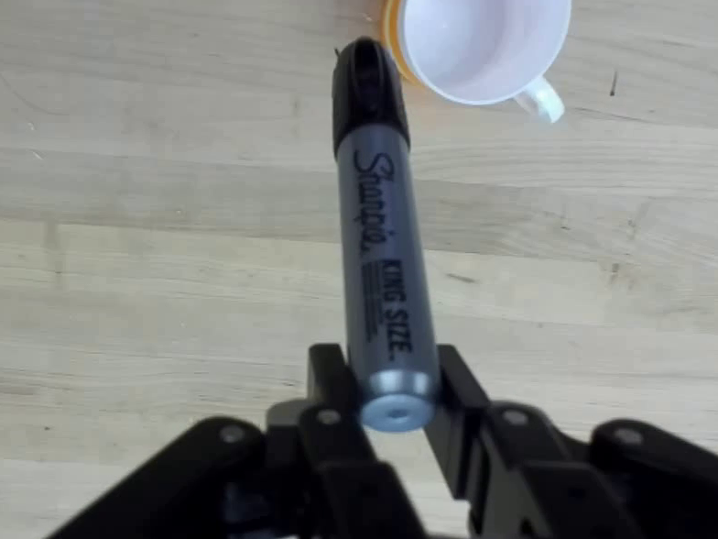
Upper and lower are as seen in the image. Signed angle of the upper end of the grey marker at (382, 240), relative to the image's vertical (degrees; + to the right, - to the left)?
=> -5
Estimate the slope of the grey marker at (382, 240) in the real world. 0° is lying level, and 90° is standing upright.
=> 56°.
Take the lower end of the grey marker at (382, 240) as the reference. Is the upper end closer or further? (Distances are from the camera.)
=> Further.
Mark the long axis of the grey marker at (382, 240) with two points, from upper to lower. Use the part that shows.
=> (365, 37) and (398, 431)
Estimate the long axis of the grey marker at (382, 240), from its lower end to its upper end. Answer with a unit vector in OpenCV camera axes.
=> [-0.05, -0.77, 0.64]
